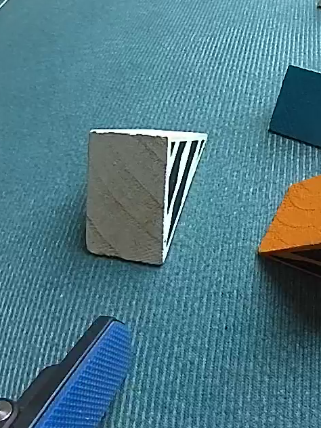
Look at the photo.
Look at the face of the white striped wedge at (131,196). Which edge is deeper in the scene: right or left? The left edge.
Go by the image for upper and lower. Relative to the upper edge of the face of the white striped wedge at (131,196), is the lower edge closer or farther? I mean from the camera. Farther.
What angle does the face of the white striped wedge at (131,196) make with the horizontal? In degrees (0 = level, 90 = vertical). 44 deg.
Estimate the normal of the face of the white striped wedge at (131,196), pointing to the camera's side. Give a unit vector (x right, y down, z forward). (-0.39, 0.17, -0.91)
